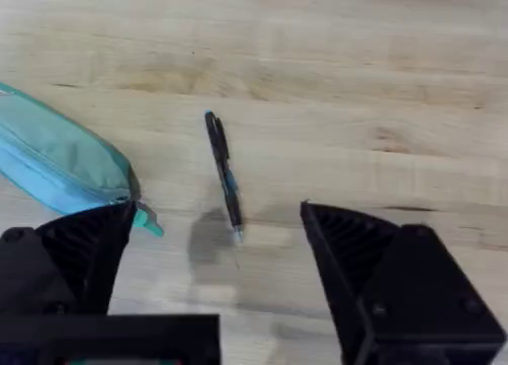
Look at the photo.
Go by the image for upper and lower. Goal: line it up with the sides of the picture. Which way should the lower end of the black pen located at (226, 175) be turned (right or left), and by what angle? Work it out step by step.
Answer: Ends: lower (241, 240); upper (210, 110)
Result: turn it 13 deg left
